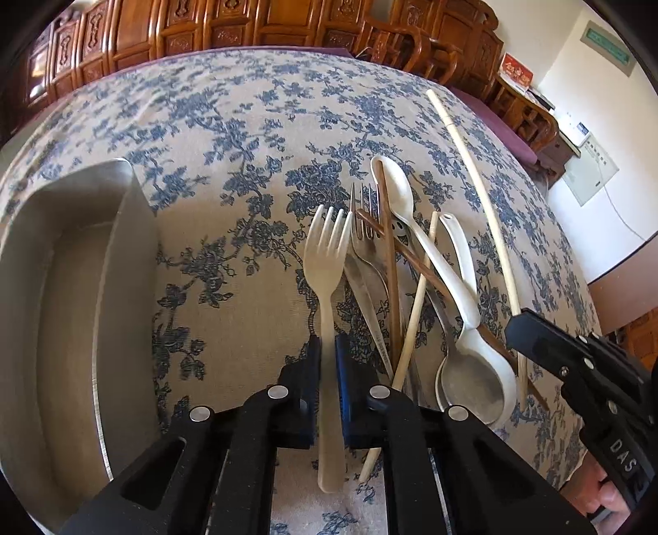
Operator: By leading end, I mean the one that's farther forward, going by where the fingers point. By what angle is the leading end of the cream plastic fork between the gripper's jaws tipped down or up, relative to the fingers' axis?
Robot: 47 deg up
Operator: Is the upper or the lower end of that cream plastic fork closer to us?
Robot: the lower end
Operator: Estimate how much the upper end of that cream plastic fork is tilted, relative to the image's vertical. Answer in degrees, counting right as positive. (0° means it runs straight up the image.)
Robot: -2
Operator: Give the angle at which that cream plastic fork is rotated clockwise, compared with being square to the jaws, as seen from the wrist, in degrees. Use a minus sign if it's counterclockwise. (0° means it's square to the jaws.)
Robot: -3
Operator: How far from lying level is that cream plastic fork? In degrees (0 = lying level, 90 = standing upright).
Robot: 2 deg
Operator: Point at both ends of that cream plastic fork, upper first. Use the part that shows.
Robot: x=323, y=204 and x=333, y=492
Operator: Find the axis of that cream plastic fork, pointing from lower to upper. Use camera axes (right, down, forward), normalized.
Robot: (-0.04, -0.86, 0.50)
